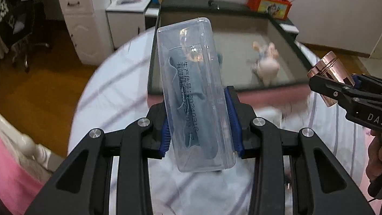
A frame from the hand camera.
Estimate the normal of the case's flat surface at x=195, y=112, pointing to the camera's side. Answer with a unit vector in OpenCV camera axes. x=-0.04, y=0.05, z=-1.00
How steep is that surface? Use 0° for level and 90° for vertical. 35 deg.
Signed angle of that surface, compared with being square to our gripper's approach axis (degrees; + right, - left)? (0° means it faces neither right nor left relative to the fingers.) -1
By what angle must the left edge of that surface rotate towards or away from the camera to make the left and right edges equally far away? Turn it towards the camera by 1 deg.
